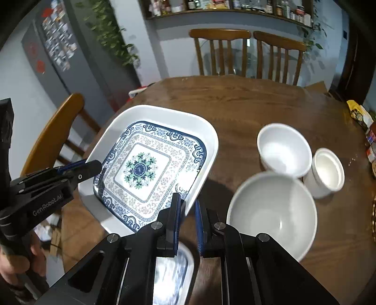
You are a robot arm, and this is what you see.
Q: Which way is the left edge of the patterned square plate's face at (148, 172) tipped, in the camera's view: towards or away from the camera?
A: Away
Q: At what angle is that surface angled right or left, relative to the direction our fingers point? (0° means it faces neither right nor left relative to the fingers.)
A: 14° left
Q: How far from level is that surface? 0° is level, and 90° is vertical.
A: 11°
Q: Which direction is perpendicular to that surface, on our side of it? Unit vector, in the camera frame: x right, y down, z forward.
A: [-0.18, -0.40, -0.90]
